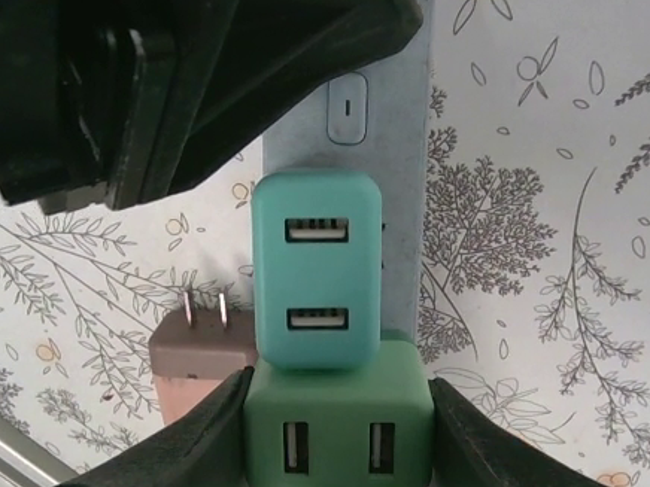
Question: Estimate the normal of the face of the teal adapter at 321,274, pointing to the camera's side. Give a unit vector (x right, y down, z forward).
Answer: x=0.02, y=0.22, z=-0.98

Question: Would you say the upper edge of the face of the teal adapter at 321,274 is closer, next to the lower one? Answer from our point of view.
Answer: yes

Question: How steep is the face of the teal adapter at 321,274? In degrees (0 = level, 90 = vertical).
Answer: 11 degrees

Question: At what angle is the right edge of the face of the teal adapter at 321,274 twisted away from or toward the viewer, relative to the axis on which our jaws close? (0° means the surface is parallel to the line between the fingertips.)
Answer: away by 4 degrees

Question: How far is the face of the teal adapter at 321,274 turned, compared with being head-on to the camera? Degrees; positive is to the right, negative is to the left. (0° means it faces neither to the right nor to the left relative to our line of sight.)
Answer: 1

